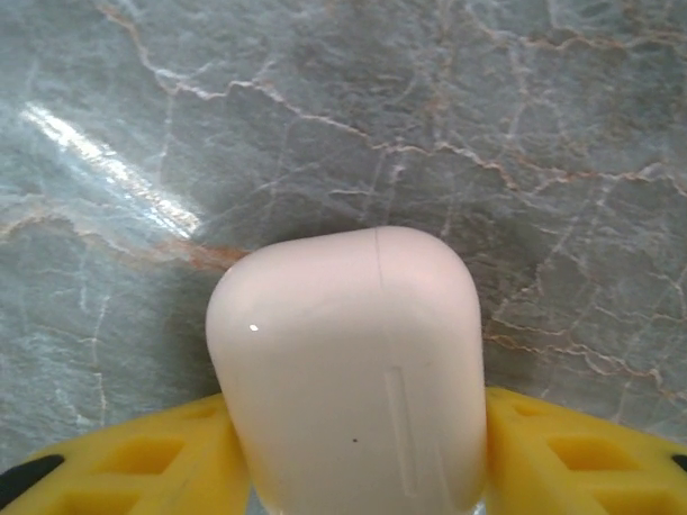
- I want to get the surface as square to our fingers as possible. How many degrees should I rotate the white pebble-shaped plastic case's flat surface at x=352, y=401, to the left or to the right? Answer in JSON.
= {"turn": "right", "degrees": 1}
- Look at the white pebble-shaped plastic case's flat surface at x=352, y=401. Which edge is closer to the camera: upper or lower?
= the upper edge
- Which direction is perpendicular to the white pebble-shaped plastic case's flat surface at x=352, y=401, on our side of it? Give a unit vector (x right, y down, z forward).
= x=-0.06, y=0.36, z=-0.93
